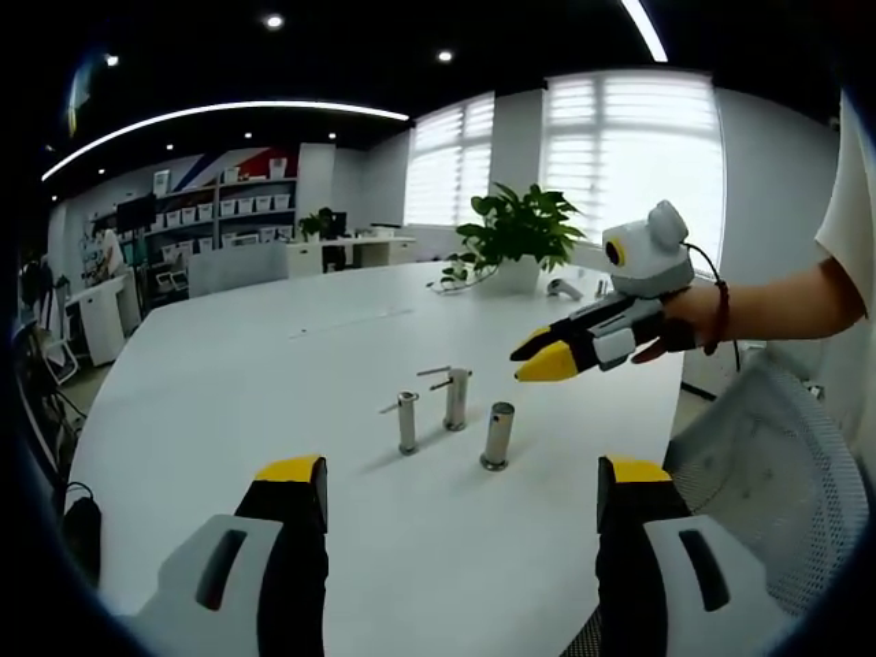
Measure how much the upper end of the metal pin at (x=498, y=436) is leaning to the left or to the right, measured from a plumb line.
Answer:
to the left by 2°
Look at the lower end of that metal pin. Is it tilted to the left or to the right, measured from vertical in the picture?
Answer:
to the left
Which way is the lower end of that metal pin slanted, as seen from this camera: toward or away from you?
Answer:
away from me
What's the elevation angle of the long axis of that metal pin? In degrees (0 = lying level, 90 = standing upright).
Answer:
88°
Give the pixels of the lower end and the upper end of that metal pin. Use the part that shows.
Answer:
(x=492, y=471) and (x=503, y=402)
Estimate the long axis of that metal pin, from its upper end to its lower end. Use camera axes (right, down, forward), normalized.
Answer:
[-0.02, 0.94, 0.35]
